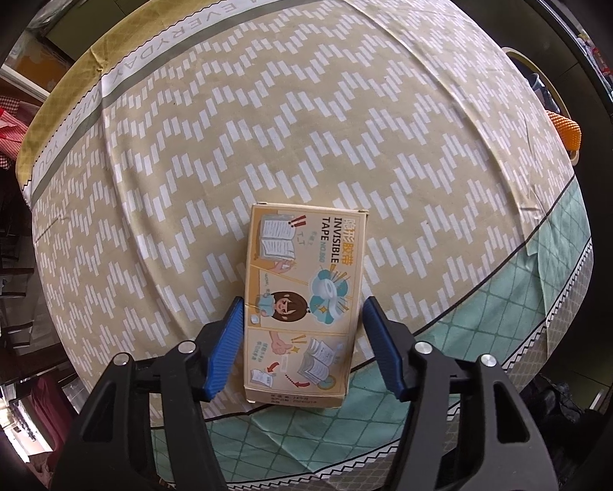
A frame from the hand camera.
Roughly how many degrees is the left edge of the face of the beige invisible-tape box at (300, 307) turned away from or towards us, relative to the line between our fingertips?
Away from us by 2 degrees.
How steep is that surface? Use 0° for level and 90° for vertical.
1 degree.
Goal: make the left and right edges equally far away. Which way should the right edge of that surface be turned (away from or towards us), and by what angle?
Turn it away from us by 2 degrees.
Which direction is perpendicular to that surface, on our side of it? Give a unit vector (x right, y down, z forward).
(-0.01, -0.02, -1.00)
